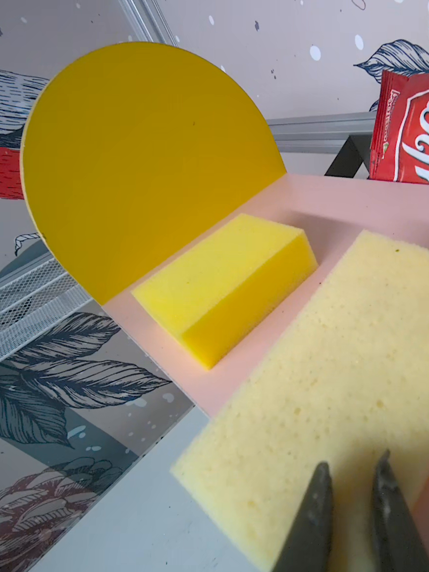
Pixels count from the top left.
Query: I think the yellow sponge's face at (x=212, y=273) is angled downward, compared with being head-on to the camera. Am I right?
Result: no
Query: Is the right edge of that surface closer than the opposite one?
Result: yes
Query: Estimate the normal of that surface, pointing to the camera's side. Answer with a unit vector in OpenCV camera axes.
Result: [-0.48, -0.73, -0.48]
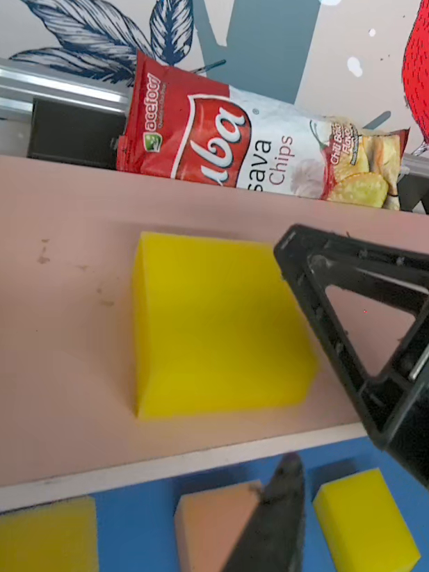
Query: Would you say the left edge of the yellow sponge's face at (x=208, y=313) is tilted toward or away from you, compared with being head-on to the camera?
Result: toward me
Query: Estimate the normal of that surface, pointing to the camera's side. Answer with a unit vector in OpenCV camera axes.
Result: [0.24, -0.74, -0.63]
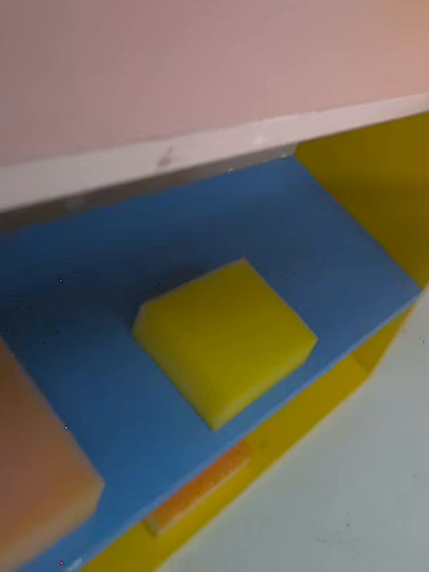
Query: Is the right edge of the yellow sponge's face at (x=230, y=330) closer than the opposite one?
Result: no
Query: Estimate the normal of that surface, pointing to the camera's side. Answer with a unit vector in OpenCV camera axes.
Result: [0.20, -0.59, -0.78]
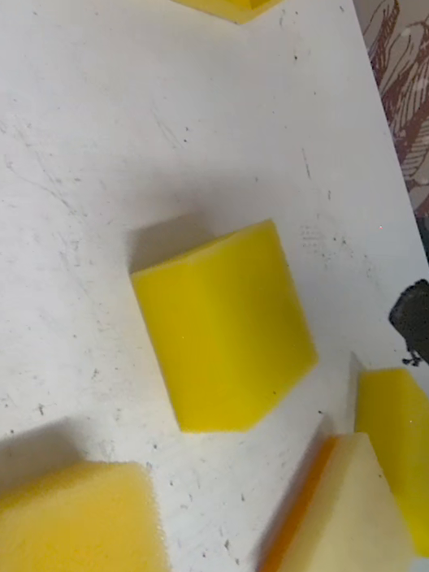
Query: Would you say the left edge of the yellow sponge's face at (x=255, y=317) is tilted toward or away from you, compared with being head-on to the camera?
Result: toward me
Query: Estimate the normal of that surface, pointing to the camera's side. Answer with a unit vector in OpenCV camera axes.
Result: [0.84, -0.21, -0.50]
